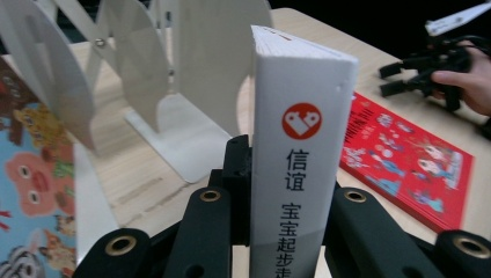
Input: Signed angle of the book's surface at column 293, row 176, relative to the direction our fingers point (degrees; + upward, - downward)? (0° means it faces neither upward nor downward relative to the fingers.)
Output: -11
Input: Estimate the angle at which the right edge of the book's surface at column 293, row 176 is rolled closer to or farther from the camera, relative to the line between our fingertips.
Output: 2 deg closer
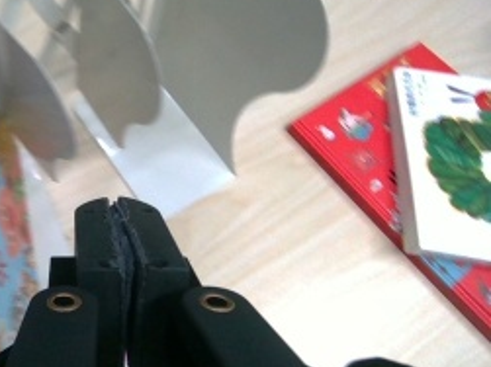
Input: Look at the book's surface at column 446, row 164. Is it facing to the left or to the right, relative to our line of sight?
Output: right
